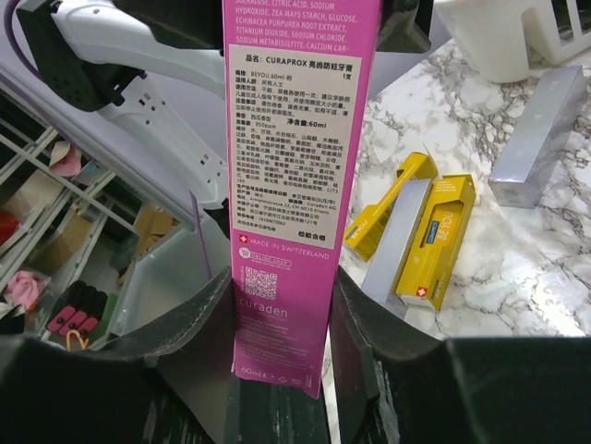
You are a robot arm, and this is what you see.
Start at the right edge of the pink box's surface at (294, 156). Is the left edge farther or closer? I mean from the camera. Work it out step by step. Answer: Normal (right, down, forward): [-0.20, 0.47, -0.86]
Result: farther
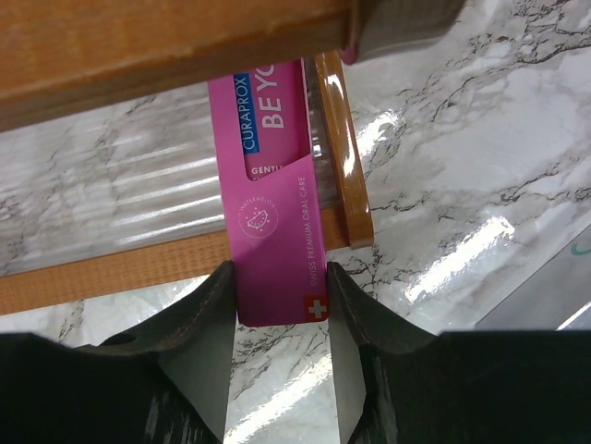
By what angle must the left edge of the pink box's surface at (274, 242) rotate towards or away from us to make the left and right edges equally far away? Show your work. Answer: Normal (right, down, forward): [-0.06, 0.04, -1.00]
Result: turn it 7° towards us
